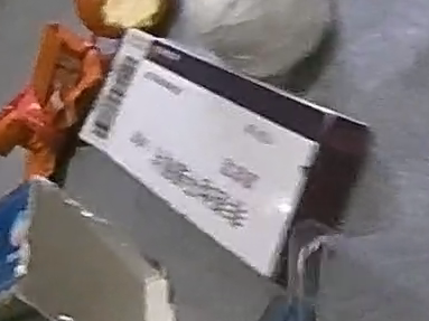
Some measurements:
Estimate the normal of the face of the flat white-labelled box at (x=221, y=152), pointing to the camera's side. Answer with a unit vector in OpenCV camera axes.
[-0.76, -0.23, -0.61]
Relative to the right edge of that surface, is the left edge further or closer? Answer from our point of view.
Further
